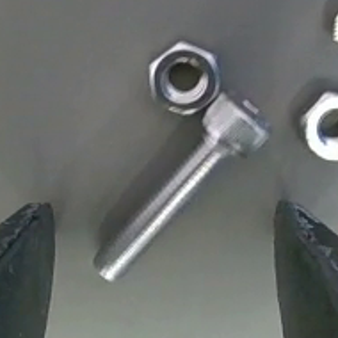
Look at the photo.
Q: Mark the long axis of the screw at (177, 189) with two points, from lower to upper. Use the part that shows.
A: (100, 275) and (253, 105)
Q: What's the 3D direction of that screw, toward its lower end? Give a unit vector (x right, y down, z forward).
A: x=-0.64, y=0.72, z=0.27
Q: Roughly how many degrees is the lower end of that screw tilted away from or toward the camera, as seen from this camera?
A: away from the camera by 17 deg
